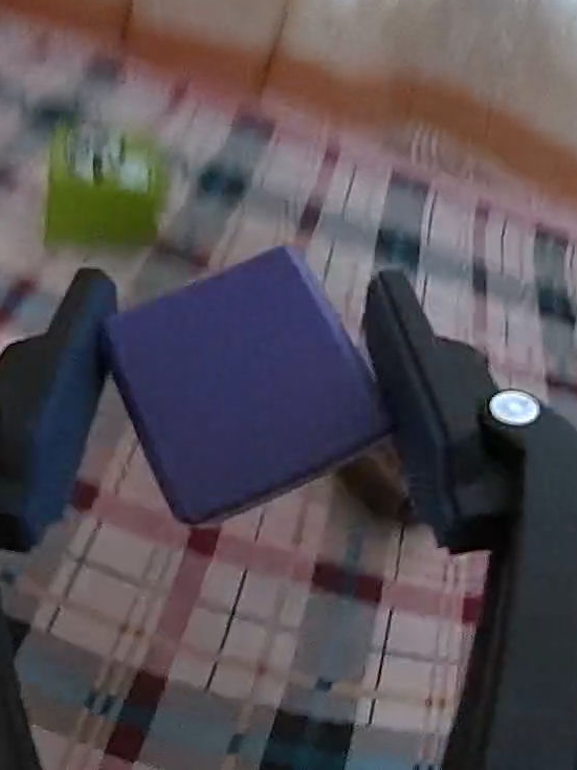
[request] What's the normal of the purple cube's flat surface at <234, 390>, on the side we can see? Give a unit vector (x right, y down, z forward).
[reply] (0.03, -0.29, -0.96)
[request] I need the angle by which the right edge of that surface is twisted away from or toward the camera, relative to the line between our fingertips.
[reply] toward the camera by 3 degrees
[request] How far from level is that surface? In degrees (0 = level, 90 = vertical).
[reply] 25 degrees
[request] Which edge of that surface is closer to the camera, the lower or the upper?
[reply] the lower edge
